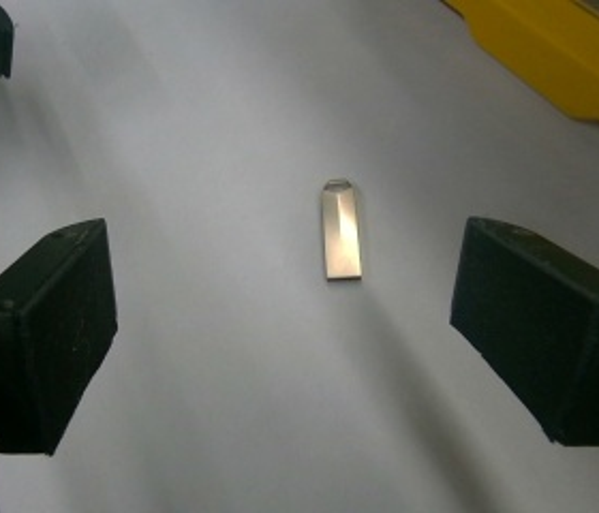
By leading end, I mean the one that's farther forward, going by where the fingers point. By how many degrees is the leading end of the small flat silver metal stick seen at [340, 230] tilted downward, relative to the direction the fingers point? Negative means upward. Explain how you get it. Ends: upper [337, 179]; lower [343, 279]
Axis, lower to upper (right, down, forward): [-0.02, -0.94, 0.35]
Fingers: [-0.10, -0.31, 0.95]
Result: -52
